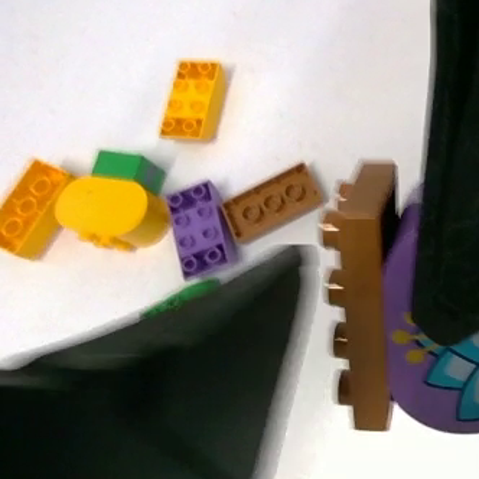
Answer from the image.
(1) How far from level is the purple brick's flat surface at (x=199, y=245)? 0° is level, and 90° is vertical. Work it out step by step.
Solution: Normal (right, down, forward): (-0.35, -0.28, -0.89)
Up: (-0.39, -0.28, -0.88)
Result: 3 degrees.
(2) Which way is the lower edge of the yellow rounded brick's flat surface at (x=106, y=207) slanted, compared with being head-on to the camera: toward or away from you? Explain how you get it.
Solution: Normal (right, down, forward): (-0.38, -0.26, -0.89)
Result: Toward.
